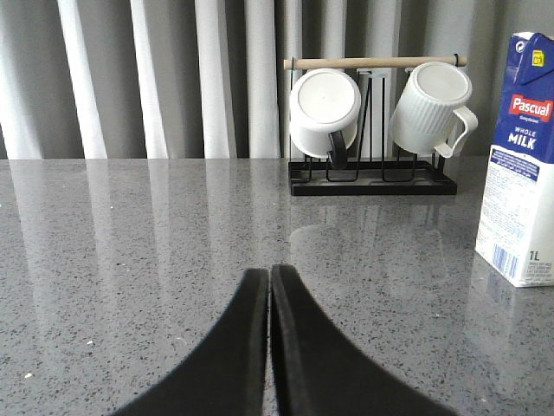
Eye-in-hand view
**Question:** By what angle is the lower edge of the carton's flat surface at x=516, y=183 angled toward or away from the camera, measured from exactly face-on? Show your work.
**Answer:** Normal (right, down, forward): (-0.99, 0.01, -0.11)
Result: 0 deg

